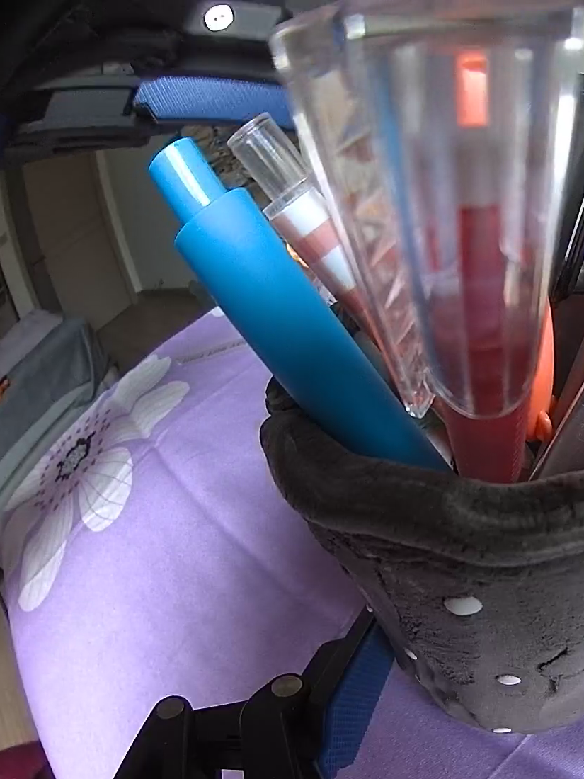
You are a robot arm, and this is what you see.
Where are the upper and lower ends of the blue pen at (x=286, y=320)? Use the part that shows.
(x=163, y=148) and (x=426, y=488)

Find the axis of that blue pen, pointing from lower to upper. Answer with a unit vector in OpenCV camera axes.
x=-0.65, y=-0.71, z=-0.27

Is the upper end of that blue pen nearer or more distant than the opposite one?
Nearer

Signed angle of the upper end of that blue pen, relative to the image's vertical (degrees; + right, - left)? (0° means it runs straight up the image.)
-38

